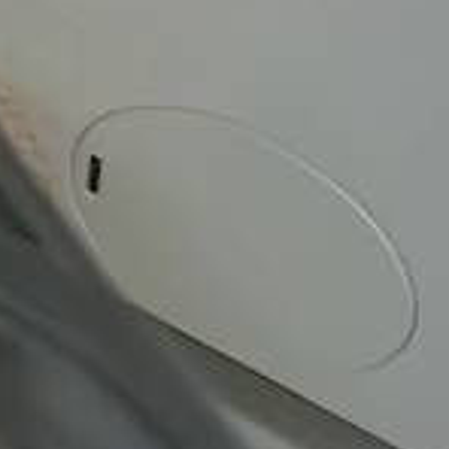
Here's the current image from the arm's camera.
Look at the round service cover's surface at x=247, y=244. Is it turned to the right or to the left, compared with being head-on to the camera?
Left

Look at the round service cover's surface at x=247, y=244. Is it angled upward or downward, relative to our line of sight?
Down

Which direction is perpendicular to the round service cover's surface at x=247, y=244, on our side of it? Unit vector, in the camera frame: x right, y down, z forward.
[-0.45, 0.67, -0.59]

